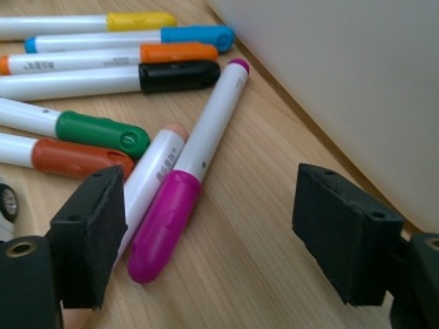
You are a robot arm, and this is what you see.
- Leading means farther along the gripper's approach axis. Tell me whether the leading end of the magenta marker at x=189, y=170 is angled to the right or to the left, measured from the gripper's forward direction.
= right
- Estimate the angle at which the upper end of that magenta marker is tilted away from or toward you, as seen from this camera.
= 36 deg away
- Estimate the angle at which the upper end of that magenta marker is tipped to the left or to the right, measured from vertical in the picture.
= 26 deg right
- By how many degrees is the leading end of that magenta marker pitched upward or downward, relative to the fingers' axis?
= 38 deg up
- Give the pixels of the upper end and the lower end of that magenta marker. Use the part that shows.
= x=242, y=60 and x=135, y=281
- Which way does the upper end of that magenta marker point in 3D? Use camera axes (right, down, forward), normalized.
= [0.32, -0.76, 0.56]
